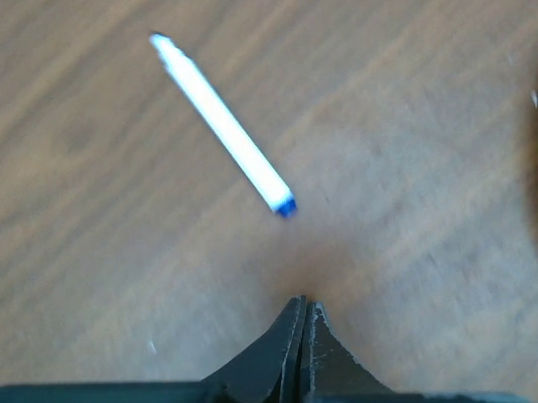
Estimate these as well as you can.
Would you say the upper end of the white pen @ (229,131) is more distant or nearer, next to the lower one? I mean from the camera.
More distant.

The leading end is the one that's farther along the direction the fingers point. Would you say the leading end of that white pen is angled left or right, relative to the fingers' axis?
Left.

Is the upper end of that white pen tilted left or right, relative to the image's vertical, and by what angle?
37° left.

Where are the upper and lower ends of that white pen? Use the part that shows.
(155,32) and (291,215)

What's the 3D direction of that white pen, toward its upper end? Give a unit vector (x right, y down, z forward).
[-0.58, -0.79, 0.19]

